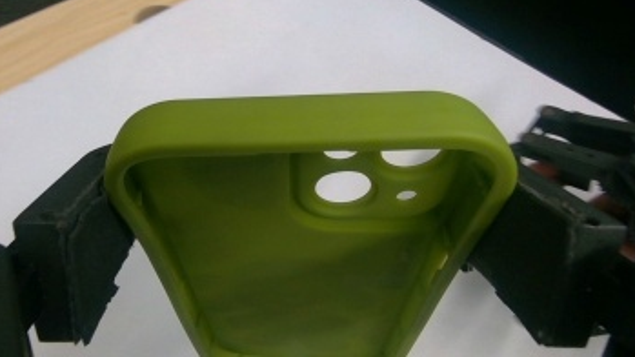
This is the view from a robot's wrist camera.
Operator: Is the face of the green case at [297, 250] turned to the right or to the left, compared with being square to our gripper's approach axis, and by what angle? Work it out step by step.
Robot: Normal (right, down, forward): x=0.09, y=0.70, z=-0.71
Fingers: x=-0.14, y=-0.39, z=0.91
Result: 1 deg to the left
